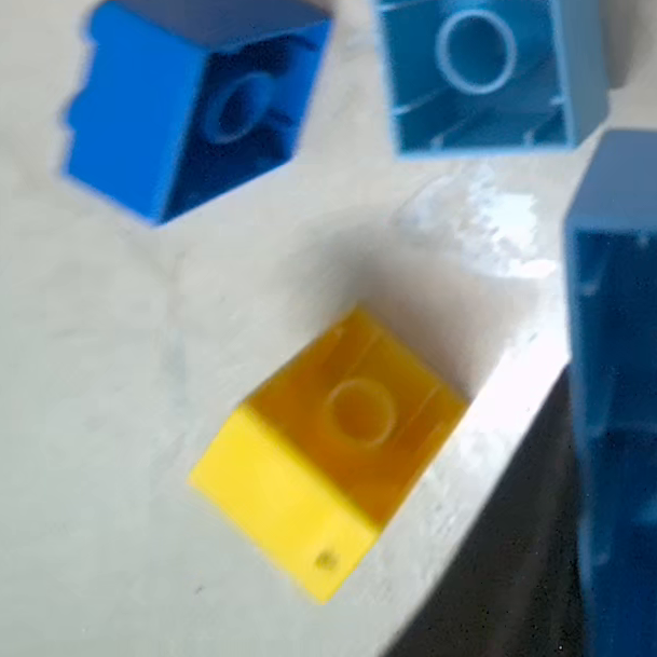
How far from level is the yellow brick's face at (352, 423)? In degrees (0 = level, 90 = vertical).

89°.

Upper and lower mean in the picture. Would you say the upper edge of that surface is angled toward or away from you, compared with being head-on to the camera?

Away.

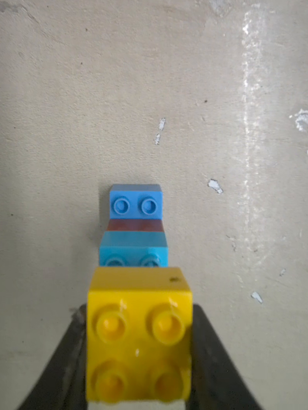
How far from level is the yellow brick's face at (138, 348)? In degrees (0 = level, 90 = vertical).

10°.

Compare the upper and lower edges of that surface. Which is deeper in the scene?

Lower.

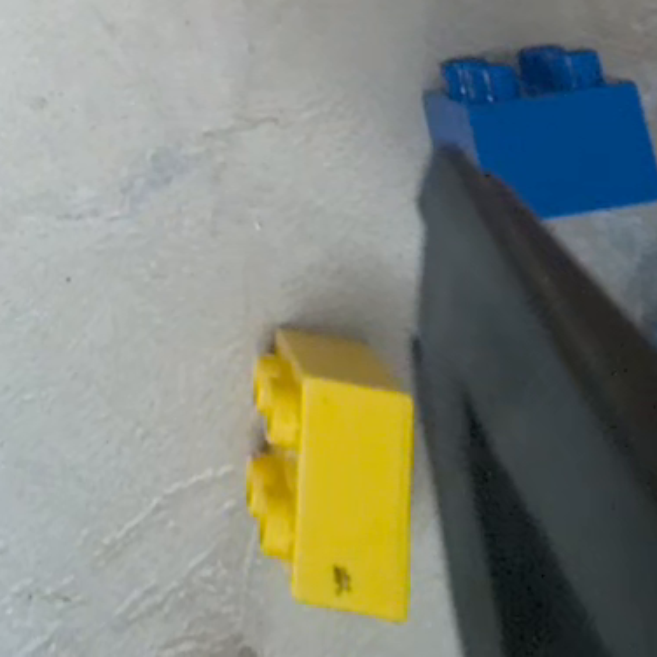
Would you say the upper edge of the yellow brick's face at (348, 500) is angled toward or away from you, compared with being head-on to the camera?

Toward.

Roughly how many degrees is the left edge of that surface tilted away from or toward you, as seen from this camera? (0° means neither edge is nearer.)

Toward by 12°.

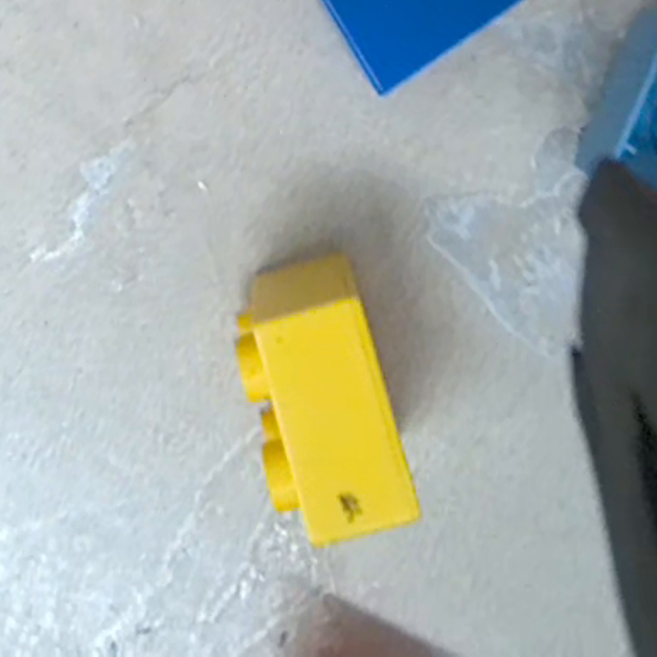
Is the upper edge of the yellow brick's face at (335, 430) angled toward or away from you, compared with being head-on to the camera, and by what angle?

Toward by 17°.

